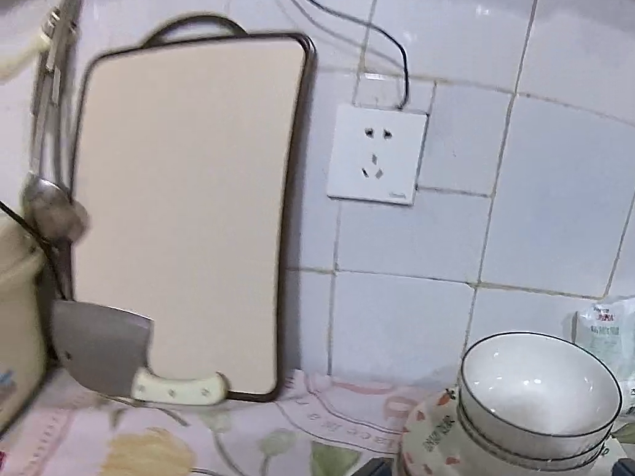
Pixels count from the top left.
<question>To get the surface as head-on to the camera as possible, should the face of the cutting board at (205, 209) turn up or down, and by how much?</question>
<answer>turn it up by 4°</answer>
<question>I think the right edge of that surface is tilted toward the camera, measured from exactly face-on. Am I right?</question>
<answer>yes</answer>
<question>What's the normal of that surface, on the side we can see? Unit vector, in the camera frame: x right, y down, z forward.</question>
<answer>(-0.19, 0.12, -0.98)</answer>
